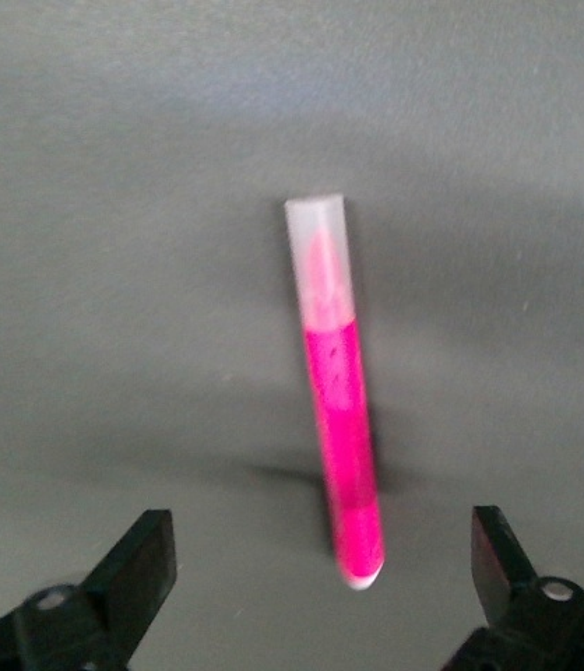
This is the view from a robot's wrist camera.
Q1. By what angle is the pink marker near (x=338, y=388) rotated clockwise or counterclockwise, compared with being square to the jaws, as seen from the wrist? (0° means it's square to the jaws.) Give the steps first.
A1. Ends: lower (x=364, y=589); upper (x=313, y=197)
Axis, upper to lower (right, down, forward): [0.15, 0.94, 0.32]
Fingers: [0.12, -0.08, 0.99]
Result: 5° counterclockwise

